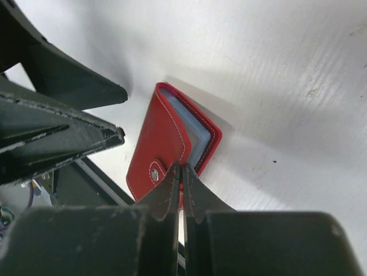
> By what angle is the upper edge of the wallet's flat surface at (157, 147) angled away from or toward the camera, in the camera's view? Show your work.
Normal (right, down, forward): (-0.83, 0.02, -0.56)
Result: Toward the camera by 5 degrees.
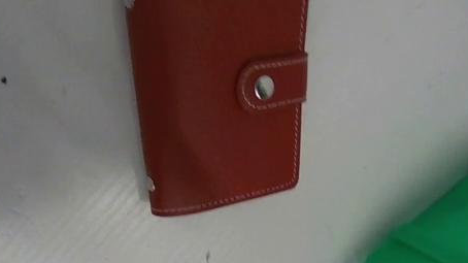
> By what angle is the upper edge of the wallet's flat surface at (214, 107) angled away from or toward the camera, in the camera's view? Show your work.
Normal (right, down, forward): (0.47, 0.21, -0.86)
Result: Toward the camera by 10 degrees.
